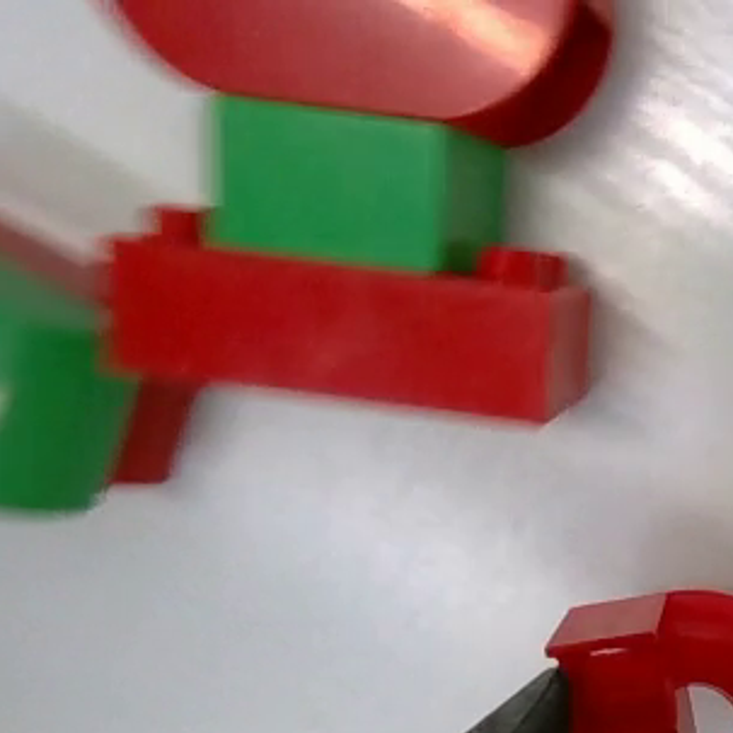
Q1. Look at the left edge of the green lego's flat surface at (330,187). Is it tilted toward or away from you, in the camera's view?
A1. Away from me

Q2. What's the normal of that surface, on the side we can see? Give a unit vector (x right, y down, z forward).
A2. x=-0.40, y=0.14, z=-0.91

